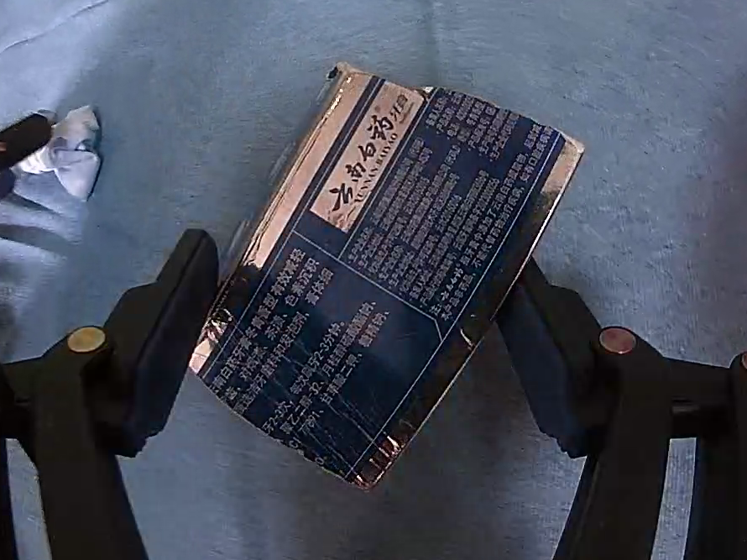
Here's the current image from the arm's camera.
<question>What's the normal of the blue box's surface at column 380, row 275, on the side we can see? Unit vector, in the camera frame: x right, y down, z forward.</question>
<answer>x=-0.18, y=0.03, z=-0.98</answer>
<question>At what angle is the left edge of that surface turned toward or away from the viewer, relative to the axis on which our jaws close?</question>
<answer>away from the viewer by 13°</answer>
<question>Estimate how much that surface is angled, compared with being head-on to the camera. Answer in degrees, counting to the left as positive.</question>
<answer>10</answer>
